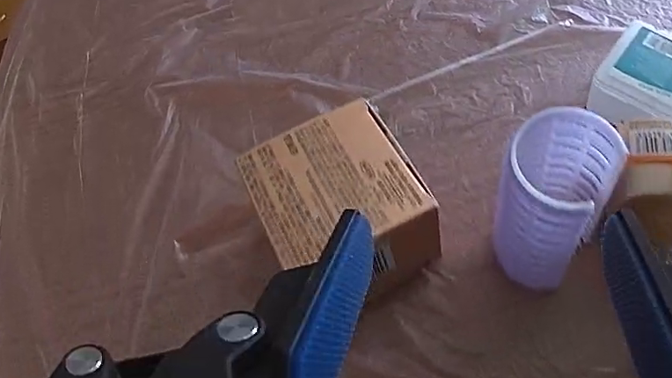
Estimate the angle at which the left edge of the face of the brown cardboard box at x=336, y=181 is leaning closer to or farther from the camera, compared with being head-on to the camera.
Farther by 13°.
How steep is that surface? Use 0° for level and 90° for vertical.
1°.
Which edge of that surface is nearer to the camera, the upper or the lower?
Lower.
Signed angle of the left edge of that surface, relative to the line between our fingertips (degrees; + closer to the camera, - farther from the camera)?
0
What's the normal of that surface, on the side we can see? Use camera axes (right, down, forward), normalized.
[-0.20, -0.51, -0.84]
